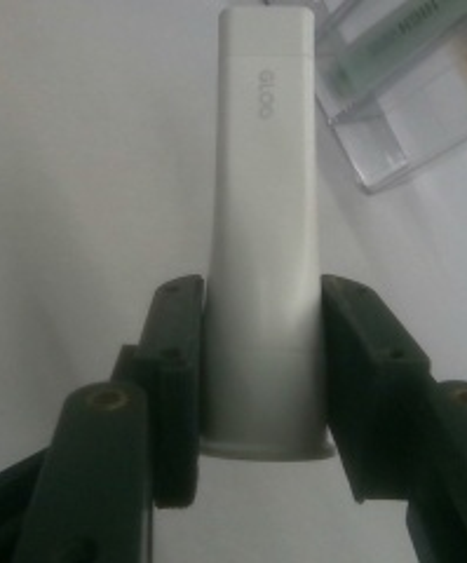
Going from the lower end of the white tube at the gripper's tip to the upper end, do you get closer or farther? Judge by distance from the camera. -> Farther
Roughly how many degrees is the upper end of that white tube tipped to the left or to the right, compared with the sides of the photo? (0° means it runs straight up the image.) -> 2° right
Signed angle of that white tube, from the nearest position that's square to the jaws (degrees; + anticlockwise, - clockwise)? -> -3
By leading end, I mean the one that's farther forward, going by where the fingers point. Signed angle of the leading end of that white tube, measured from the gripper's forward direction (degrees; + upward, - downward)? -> 60
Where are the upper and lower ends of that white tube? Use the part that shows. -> (x=271, y=6) and (x=259, y=459)
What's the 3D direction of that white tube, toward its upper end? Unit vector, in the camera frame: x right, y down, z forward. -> [0.04, -0.98, 0.21]
